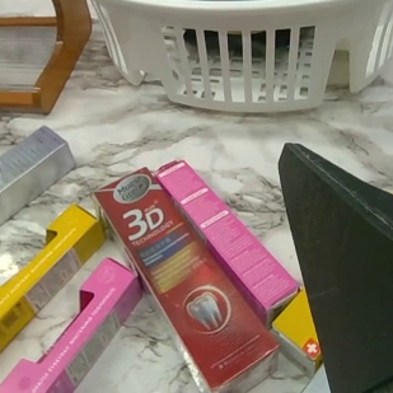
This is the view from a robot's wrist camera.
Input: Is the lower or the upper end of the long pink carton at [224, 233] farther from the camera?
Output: The upper end.
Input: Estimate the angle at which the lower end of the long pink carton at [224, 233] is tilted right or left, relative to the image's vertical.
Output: 38° right.
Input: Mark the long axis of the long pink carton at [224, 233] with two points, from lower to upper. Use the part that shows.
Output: [285, 311] and [168, 162]
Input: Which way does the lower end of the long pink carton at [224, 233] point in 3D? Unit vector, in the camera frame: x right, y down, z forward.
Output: x=0.52, y=0.66, z=-0.54
